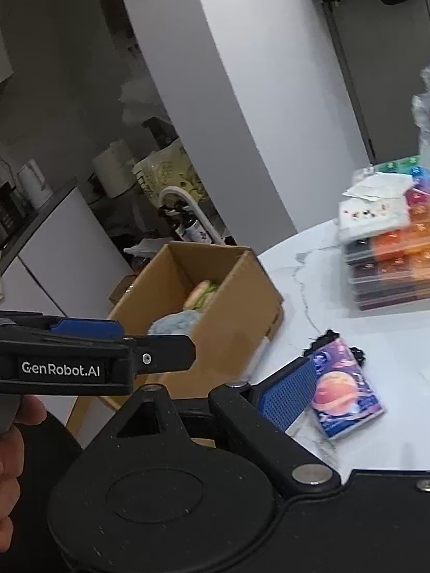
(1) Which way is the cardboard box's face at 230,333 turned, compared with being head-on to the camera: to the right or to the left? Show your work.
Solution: Normal (right, down, forward): (0.59, 0.03, -0.81)
Result: Right.
